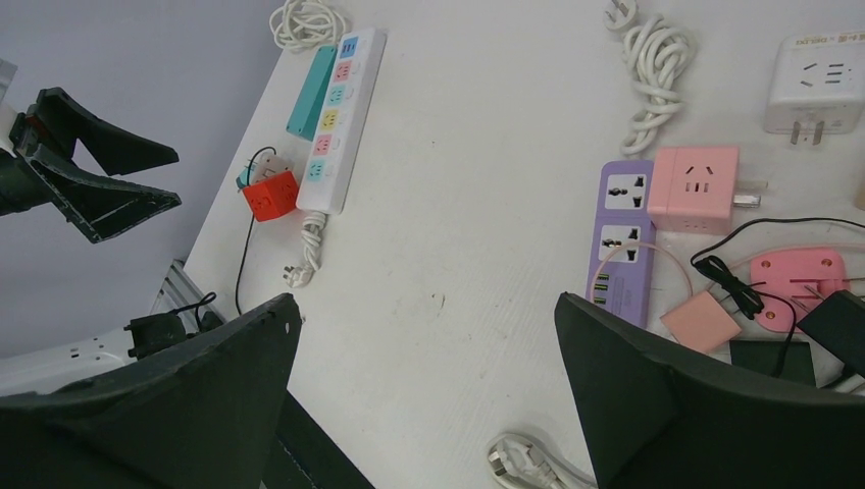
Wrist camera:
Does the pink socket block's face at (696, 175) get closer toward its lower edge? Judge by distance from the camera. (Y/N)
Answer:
Y
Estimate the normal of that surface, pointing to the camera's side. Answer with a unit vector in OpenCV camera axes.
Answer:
[-0.50, -0.29, -0.82]
